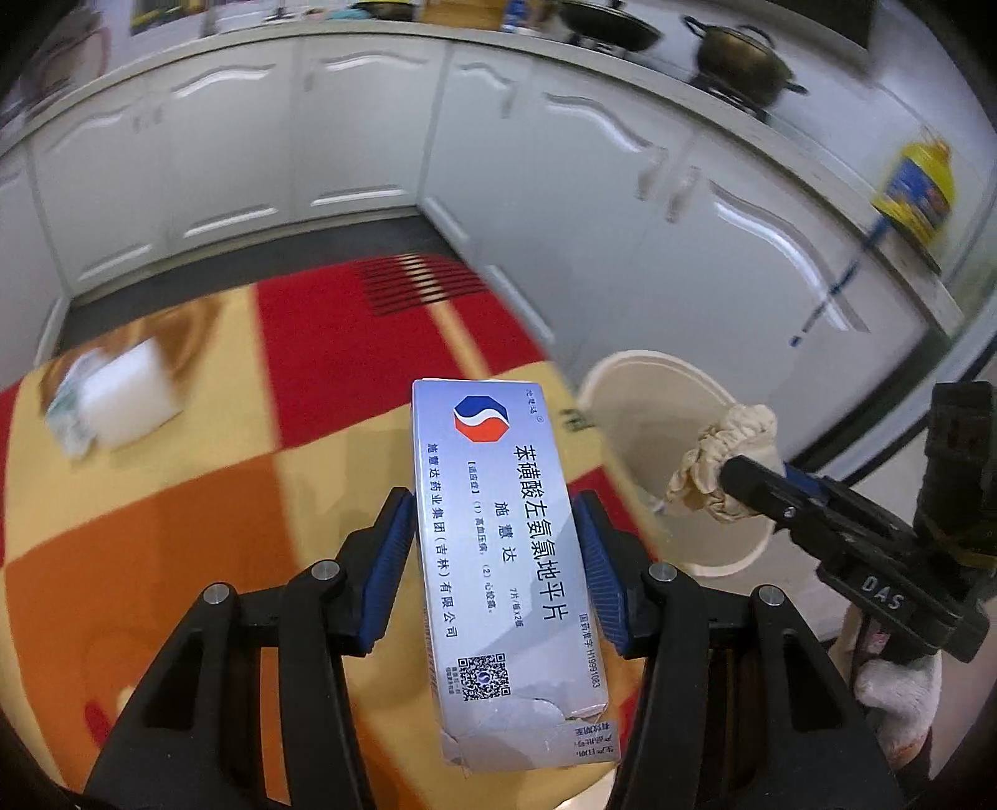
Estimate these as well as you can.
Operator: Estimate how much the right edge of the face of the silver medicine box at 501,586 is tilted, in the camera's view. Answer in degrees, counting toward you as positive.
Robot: -11
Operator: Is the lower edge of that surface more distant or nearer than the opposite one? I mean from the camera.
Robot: nearer
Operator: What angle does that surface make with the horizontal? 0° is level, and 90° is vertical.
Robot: 4 degrees
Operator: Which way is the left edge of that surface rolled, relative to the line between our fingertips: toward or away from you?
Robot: toward me
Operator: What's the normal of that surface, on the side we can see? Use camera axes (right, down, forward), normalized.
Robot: x=0.19, y=-0.58, z=-0.79
